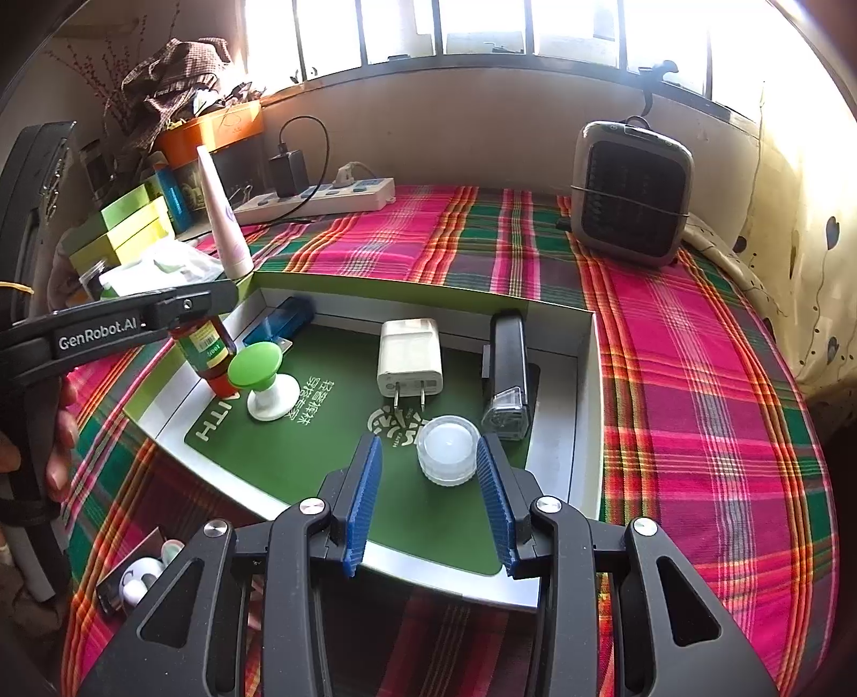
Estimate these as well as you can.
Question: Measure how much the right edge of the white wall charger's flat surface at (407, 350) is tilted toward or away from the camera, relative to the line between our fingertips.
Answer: toward the camera by 2°

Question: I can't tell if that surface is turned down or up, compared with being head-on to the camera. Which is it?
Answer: up

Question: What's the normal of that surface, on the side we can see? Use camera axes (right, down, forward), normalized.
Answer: [-0.03, -0.69, -0.73]

